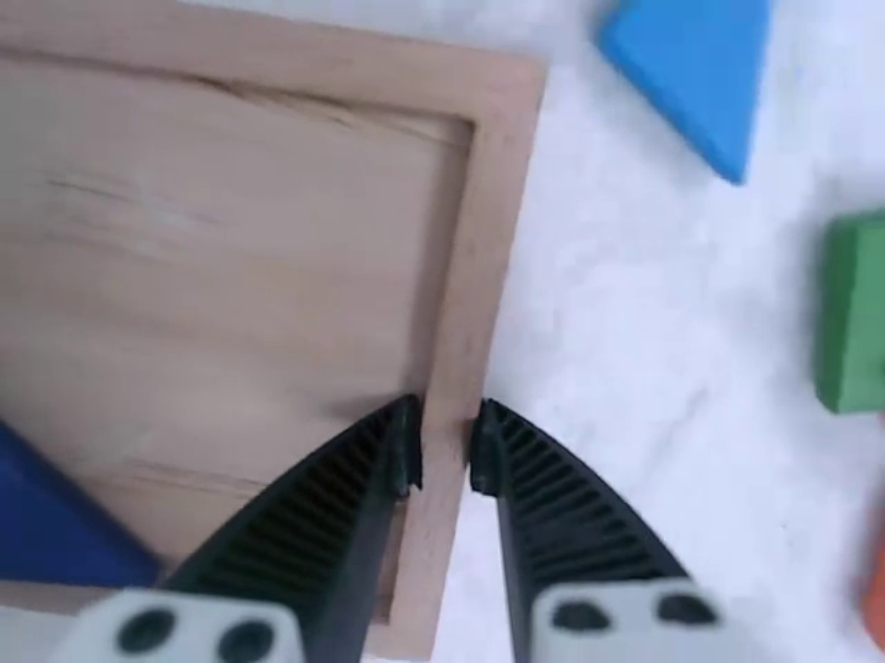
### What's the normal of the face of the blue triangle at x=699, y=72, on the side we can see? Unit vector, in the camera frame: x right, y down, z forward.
(-0.04, 0.33, -0.94)

